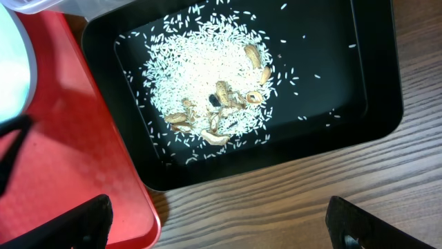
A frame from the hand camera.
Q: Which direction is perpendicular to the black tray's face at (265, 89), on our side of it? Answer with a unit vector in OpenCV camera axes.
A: [-0.09, 0.28, -0.96]
